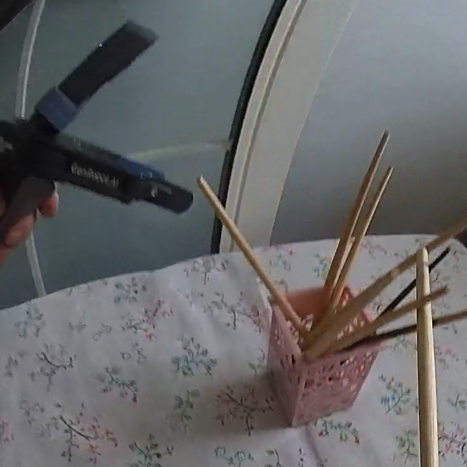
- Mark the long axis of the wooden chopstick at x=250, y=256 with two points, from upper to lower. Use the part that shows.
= x=199, y=177 and x=305, y=335
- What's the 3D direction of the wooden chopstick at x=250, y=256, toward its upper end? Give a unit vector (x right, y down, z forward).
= (-0.53, -0.76, -0.37)
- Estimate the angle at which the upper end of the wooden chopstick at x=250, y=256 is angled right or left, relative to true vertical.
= 37 deg left.
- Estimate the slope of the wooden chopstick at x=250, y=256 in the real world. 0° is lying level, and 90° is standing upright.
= 53 deg.
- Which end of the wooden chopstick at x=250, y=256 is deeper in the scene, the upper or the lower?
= The lower end.
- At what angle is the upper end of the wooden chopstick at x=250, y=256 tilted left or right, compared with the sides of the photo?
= 34 deg left.
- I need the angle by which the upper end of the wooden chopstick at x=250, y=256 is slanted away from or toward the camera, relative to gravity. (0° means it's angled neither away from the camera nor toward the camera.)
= 3 deg away from the camera.
